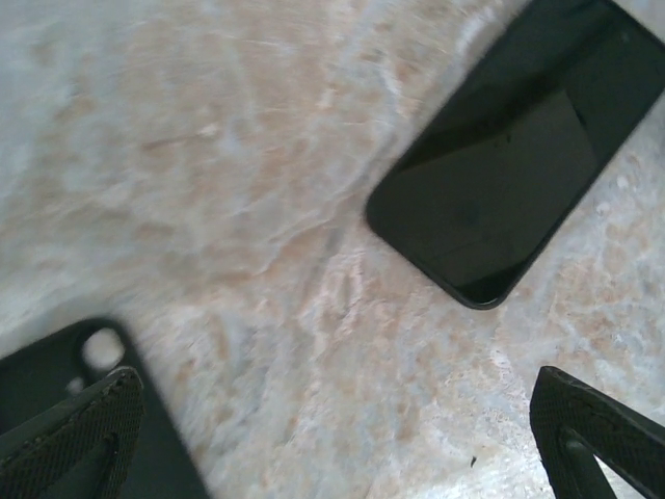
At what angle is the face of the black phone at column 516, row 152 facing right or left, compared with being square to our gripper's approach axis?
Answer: right by 4 degrees
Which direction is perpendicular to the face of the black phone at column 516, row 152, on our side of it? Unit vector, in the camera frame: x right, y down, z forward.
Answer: x=0.06, y=-0.04, z=-1.00
